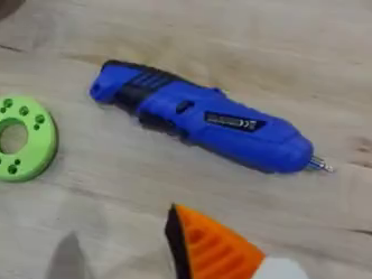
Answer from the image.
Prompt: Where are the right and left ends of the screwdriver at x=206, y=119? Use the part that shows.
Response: x=333, y=171 and x=96, y=73

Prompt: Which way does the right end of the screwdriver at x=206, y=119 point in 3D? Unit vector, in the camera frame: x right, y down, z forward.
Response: x=0.91, y=0.42, z=-0.04

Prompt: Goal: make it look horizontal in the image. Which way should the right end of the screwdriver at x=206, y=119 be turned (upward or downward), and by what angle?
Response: Turn it 22 degrees up

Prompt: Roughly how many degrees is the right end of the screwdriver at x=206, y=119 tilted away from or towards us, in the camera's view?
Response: 1 degree towards

